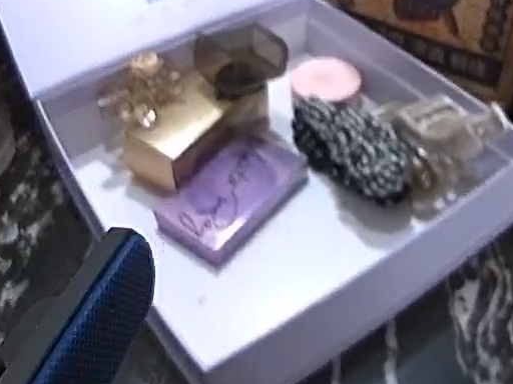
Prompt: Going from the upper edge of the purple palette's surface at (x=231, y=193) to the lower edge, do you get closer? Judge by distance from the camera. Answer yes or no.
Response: yes

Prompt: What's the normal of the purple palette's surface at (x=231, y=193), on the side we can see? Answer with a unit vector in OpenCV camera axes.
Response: x=-0.07, y=-0.65, z=-0.75

